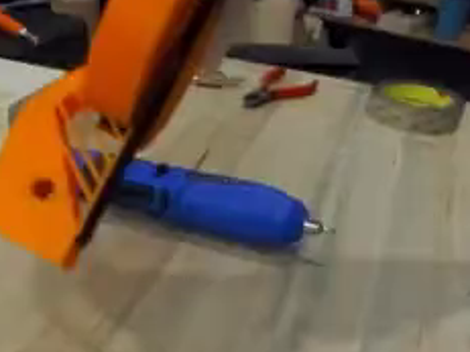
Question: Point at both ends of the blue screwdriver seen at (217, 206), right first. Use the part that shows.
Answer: (318, 230) and (117, 182)

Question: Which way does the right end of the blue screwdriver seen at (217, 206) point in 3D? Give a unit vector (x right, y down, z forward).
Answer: (0.94, 0.21, -0.28)

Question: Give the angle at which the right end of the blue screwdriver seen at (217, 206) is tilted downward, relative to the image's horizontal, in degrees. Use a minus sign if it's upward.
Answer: 13

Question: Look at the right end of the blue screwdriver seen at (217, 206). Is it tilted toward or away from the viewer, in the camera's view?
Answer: toward

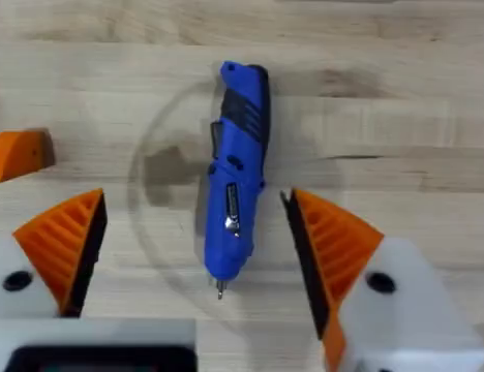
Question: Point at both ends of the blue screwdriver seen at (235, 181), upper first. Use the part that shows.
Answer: (250, 63) and (220, 299)

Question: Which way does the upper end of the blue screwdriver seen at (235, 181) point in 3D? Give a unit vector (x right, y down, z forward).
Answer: (0.13, -0.99, -0.08)

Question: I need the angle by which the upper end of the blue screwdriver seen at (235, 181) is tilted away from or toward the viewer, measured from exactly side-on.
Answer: toward by 4 degrees

